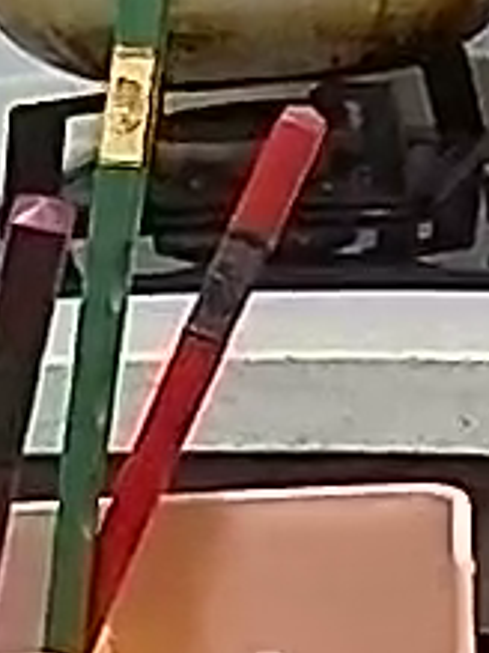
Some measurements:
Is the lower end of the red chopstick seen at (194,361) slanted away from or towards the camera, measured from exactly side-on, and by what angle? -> away by 3°
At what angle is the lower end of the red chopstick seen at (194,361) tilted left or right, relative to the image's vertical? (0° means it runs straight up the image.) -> left by 24°
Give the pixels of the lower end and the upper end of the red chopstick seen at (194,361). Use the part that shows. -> (84,621) and (309,105)
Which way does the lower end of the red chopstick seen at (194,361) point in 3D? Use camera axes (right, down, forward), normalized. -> (-0.39, 0.92, 0.02)
